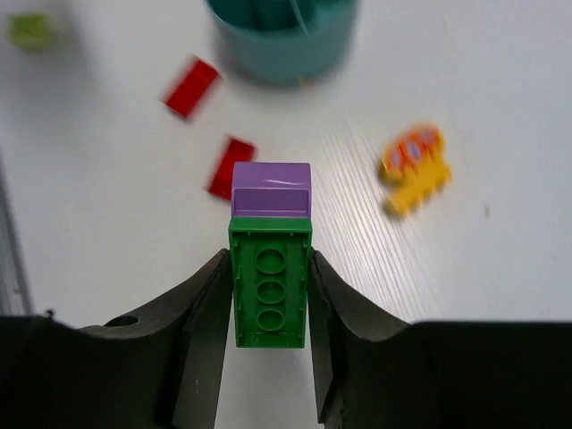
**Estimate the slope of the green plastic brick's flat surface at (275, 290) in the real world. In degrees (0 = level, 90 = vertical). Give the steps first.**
Normal (right, down, forward): x=0.01, y=0.38, z=-0.93
Up: x=-0.11, y=-0.18, z=-0.98
Result: 33°

